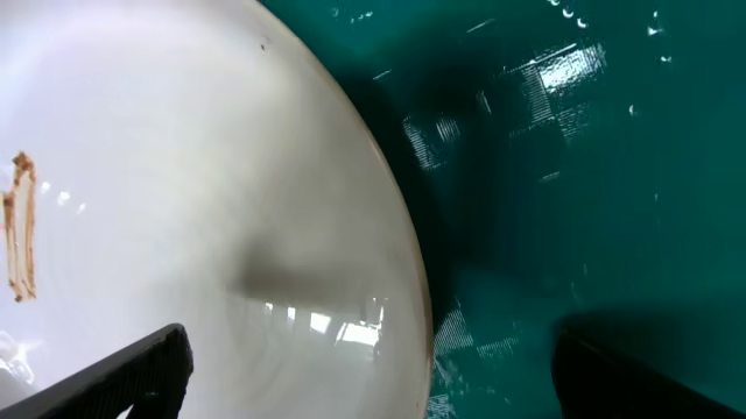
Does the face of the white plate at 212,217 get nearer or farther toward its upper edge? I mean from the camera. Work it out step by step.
Normal (right, down, forward): x=-0.25, y=0.21, z=-0.95
Result: nearer

